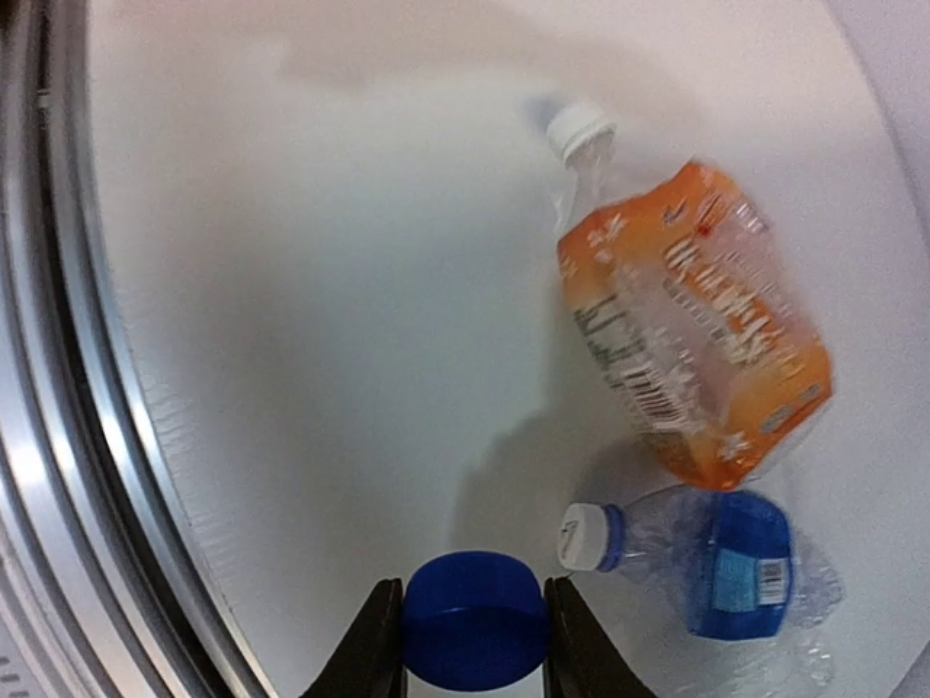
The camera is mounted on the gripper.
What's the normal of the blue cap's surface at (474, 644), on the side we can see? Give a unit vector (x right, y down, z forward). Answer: x=0.02, y=0.18, z=-0.98
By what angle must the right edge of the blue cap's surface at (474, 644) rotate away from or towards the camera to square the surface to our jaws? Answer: turn it towards the camera by 1°
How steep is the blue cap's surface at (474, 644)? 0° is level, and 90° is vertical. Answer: 21°
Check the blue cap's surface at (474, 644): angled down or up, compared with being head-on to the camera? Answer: down
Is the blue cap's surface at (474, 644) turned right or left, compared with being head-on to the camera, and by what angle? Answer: right by 3°
